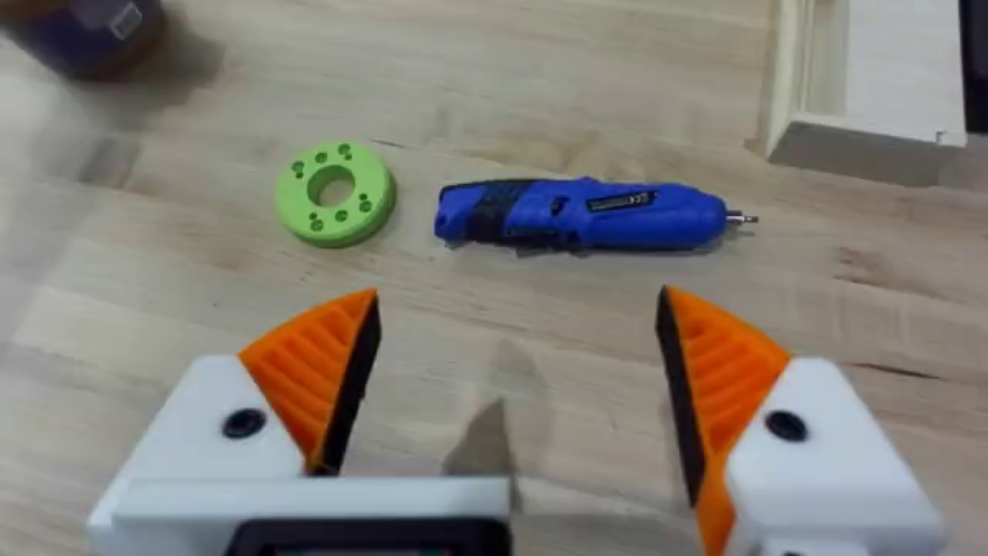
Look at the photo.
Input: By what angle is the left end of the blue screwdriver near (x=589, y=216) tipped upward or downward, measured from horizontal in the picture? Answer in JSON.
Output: {"direction": "up", "degrees": 3}
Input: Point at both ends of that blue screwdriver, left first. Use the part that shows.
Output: (x=434, y=208) and (x=756, y=224)
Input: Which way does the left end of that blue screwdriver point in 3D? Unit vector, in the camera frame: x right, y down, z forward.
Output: x=-0.99, y=-0.06, z=0.15
